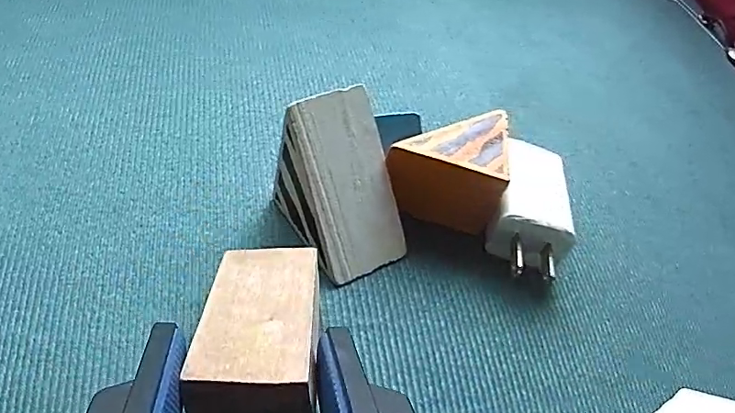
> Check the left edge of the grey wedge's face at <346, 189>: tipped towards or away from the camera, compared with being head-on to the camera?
towards
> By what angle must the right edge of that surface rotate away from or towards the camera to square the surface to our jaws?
turn it towards the camera by 21 degrees
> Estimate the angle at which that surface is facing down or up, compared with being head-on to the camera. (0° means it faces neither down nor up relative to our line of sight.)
0 degrees
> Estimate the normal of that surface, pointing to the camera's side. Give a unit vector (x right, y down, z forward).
x=0.56, y=0.03, z=-0.83
